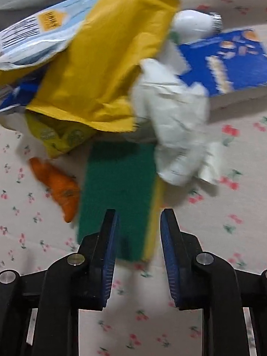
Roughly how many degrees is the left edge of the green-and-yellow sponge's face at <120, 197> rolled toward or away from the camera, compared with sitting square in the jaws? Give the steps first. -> Normal (right, down, forward): x=-0.33, y=-0.11, z=-0.94
Line between the fingertips: x=1.00, y=0.00, z=-0.02
Result: Away from the camera by 18°
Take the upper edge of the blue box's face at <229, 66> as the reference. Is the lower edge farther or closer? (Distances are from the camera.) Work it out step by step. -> Normal (right, down, forward): x=-0.40, y=-0.13, z=-0.91
Result: Closer
